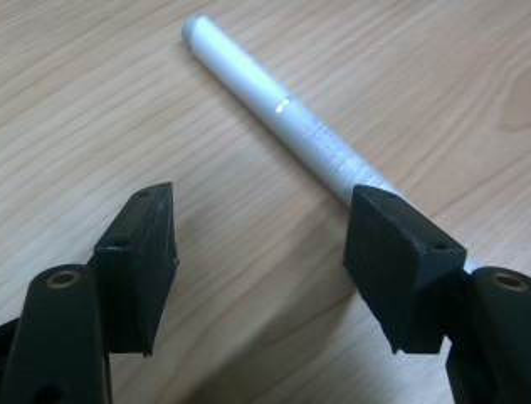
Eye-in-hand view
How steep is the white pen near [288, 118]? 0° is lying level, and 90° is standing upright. 1 degree.
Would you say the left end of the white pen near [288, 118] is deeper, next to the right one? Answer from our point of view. Yep.
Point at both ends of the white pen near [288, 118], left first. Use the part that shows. [186, 22] and [387, 212]
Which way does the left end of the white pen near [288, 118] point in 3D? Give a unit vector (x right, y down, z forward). (-0.67, -0.71, 0.18)
